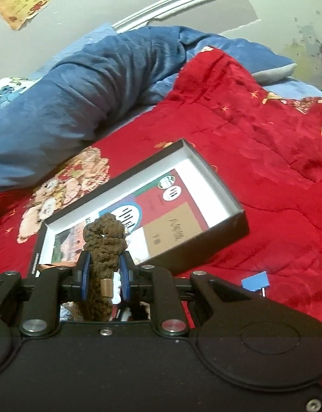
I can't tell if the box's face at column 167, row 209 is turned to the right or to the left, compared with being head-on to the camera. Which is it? left
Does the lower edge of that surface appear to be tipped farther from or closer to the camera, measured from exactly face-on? closer
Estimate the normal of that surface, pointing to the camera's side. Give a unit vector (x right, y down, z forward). [-0.41, -0.67, -0.62]
